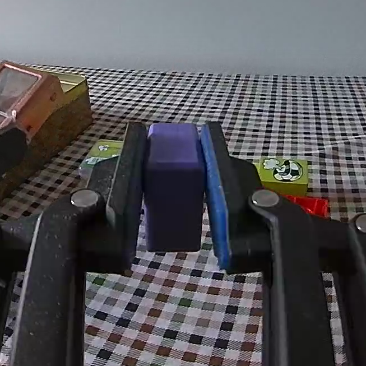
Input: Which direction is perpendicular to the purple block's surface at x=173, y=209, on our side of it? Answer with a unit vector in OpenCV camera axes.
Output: (0.05, 0.60, -0.80)
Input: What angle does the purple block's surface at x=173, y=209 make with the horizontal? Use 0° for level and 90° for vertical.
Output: 88 deg
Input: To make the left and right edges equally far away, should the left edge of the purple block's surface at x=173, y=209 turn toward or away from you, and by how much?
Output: turn it away from me by 2 deg
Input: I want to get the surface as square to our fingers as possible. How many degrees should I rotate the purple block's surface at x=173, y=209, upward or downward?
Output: turn it downward by 1 deg
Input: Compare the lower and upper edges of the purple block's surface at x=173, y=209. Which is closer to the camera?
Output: the upper edge
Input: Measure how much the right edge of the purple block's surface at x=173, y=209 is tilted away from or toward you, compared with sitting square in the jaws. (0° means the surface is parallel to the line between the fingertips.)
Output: away from me by 1 deg
